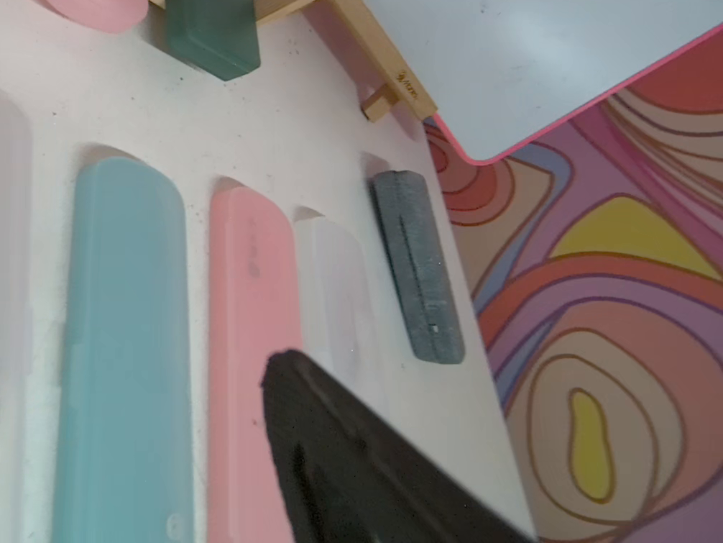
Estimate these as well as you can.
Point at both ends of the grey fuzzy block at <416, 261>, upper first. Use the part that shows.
<392, 170> and <442, 364>
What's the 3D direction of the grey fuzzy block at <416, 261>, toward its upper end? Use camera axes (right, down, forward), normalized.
x=-0.13, y=-0.99, z=0.02
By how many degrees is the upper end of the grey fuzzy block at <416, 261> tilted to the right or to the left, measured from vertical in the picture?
14 deg to the left
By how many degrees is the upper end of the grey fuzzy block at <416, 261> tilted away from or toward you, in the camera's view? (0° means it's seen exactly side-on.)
2 deg away from me
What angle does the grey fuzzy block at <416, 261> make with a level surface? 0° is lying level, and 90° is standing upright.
2 deg
